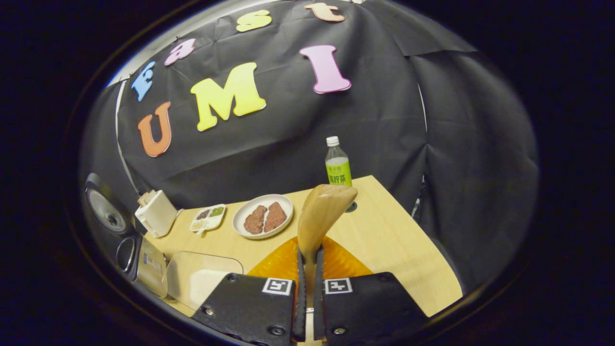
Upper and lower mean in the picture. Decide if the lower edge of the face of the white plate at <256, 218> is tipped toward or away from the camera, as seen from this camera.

Toward.

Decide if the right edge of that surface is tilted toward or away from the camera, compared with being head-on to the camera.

Toward.

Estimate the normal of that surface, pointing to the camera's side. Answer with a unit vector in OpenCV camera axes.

(-0.26, -0.85, -0.46)

